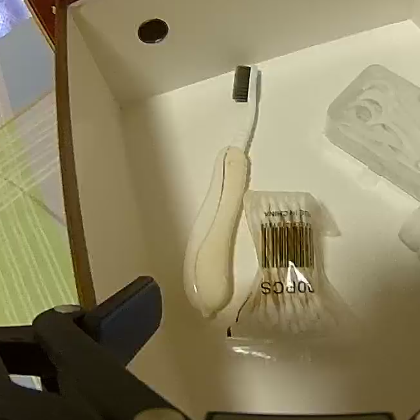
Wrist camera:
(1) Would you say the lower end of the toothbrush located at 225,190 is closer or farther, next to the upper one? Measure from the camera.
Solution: closer
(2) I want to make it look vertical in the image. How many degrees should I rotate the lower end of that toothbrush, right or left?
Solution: turn it 14 degrees right
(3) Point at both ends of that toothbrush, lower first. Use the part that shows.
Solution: 196,315 and 258,66
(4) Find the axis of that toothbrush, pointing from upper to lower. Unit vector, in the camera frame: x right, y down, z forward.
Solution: x=-0.23, y=0.86, z=-0.45
